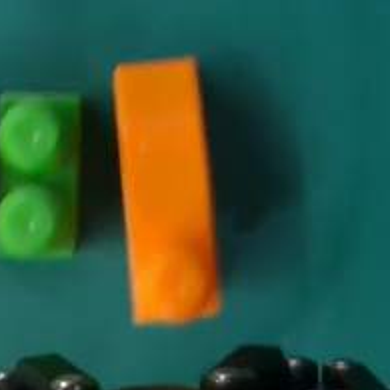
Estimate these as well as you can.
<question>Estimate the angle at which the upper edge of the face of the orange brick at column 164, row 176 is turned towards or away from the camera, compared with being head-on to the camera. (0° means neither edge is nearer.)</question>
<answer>8 degrees away</answer>
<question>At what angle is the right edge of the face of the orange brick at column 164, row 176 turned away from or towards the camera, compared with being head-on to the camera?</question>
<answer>5 degrees away</answer>
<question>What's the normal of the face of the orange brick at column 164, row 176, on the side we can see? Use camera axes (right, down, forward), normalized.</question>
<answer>x=0.13, y=-0.12, z=-0.98</answer>
